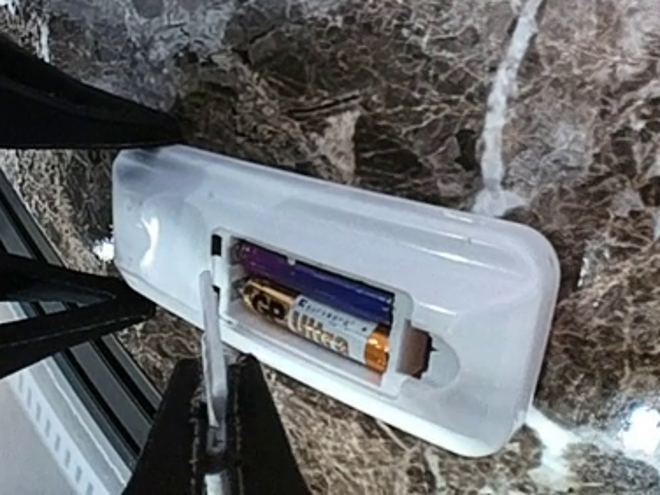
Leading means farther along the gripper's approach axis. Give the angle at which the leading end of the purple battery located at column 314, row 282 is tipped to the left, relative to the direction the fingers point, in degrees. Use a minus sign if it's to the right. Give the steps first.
Ends: left column 234, row 251; right column 395, row 311
Axis, right to left (right, down, forward): [-0.80, -0.27, 0.53]
Fingers: [-0.15, -0.67, 0.73]
Result: 45
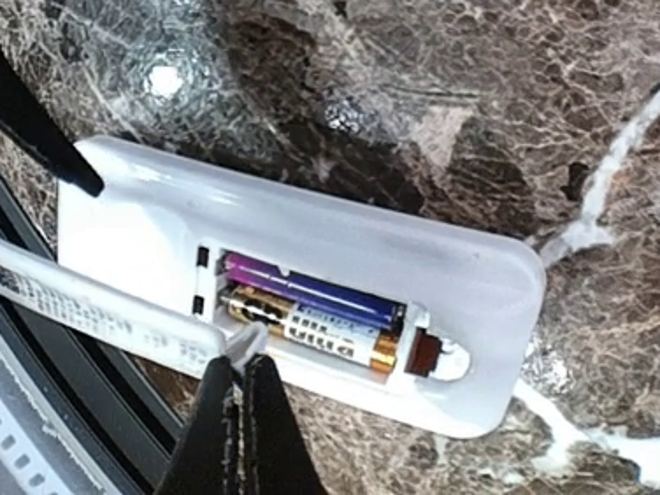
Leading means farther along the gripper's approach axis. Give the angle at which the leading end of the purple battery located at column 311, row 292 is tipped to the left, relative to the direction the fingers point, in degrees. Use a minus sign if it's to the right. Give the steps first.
Ends: left column 223, row 263; right column 401, row 318
Axis, right to left (right, down, forward): [-0.92, -0.27, 0.27]
Fingers: [-0.12, -0.67, 0.73]
Result: 61
